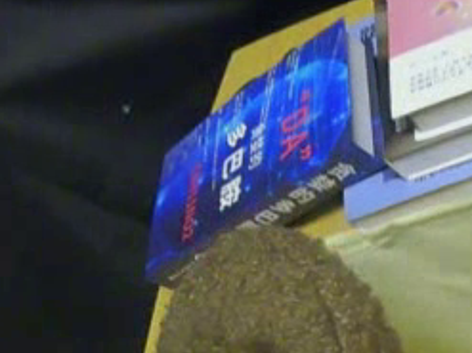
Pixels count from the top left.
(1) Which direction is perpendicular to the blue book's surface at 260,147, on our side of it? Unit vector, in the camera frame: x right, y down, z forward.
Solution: x=-0.81, y=-0.41, z=-0.42
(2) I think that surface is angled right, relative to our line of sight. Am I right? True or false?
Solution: false
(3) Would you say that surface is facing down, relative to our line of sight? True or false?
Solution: false
